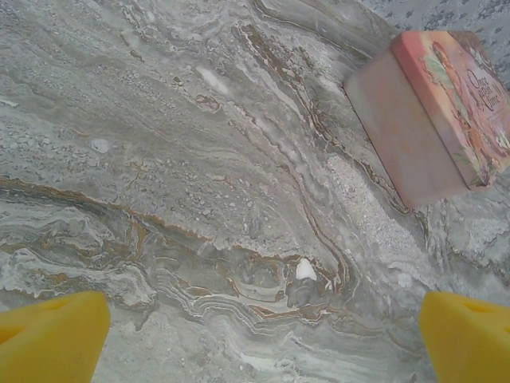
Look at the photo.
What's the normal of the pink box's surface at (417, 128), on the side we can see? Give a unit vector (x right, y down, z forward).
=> [-0.76, 0.32, -0.57]
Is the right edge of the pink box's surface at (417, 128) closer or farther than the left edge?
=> Closer.
